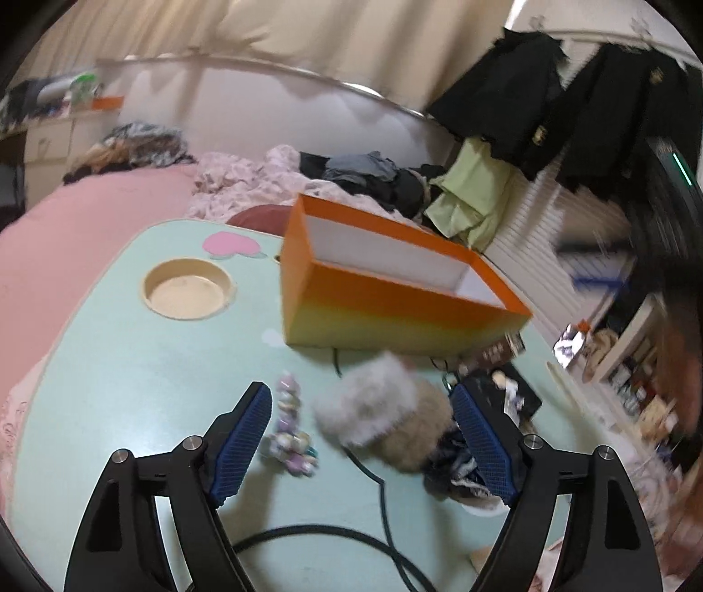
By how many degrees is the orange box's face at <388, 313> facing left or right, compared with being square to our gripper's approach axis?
right by 13 degrees
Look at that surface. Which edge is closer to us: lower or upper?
upper
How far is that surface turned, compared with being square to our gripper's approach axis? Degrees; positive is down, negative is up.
32
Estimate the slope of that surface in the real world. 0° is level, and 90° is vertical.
83 degrees
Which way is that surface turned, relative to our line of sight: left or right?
right
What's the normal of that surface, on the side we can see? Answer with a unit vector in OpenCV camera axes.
x=0.17, y=0.69, z=-0.70
